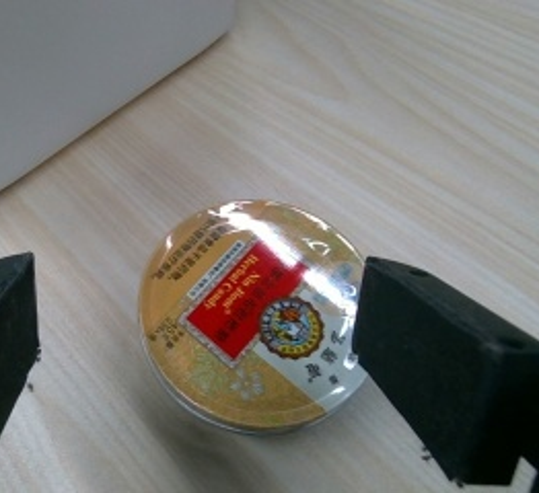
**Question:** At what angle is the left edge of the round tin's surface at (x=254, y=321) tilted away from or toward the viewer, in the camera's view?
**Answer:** 7 degrees toward the viewer

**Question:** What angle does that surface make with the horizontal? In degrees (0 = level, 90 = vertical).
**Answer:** 0 degrees

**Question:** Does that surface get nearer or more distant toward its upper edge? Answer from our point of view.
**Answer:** more distant

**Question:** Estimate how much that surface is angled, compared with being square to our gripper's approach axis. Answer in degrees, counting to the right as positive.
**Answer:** -8

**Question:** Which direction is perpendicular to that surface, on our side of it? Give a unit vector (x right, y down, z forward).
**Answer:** [0.14, -0.45, -0.88]

